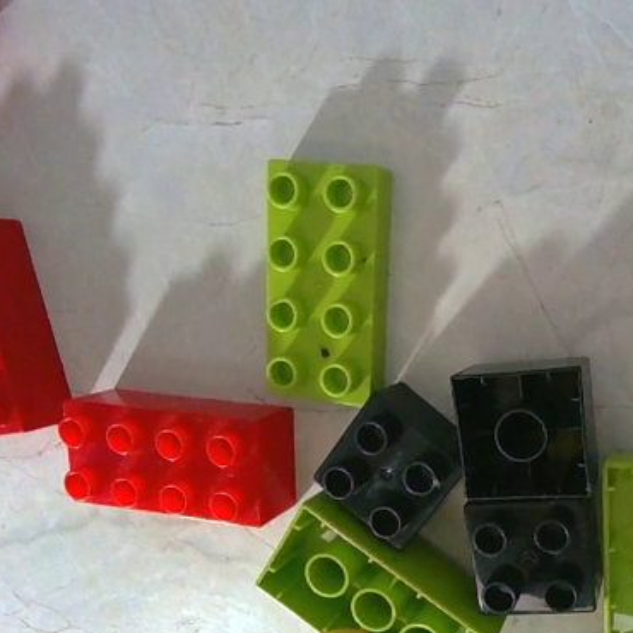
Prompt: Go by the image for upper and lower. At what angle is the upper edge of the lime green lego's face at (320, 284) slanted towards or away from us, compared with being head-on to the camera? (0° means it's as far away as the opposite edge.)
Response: towards by 3°

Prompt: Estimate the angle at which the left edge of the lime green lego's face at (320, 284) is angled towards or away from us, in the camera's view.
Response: away by 25°

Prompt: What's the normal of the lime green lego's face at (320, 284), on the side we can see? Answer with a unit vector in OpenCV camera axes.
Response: [-0.43, 0.09, -0.90]

